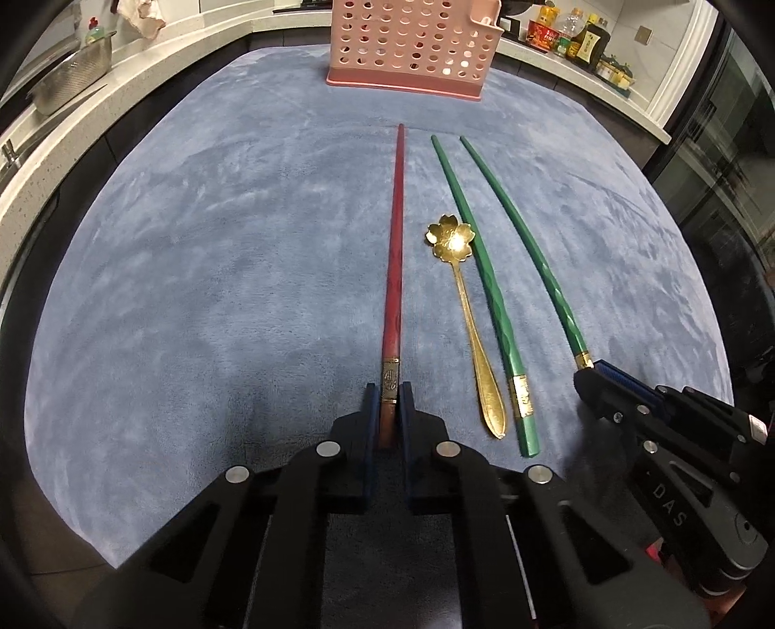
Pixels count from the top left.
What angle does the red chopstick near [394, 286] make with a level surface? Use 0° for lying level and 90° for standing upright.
0 deg
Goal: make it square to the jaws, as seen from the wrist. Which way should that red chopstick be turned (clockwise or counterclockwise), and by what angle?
turn it counterclockwise by 4 deg
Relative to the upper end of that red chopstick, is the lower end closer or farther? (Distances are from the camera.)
closer
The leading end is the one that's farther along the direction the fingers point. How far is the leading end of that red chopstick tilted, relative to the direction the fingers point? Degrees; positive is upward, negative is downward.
49
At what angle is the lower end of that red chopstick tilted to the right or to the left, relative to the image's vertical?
to the left by 3 deg
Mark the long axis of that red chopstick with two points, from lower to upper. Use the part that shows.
[386, 448] and [400, 124]
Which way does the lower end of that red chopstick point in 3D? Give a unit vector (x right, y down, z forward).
(-0.05, 0.90, -0.43)
